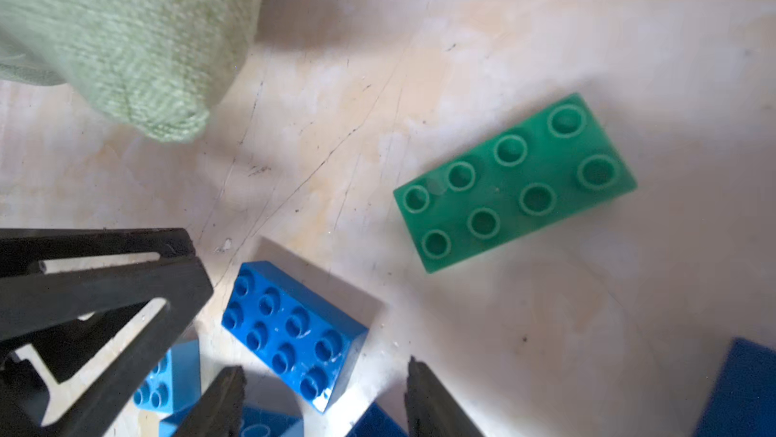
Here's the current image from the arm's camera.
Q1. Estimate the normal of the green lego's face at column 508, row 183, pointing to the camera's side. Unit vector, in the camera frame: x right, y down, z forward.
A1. x=-0.27, y=-0.06, z=-0.96

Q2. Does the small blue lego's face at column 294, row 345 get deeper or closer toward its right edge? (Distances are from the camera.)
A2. closer

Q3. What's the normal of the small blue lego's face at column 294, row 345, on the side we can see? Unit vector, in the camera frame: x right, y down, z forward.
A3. x=-0.27, y=-0.09, z=-0.96

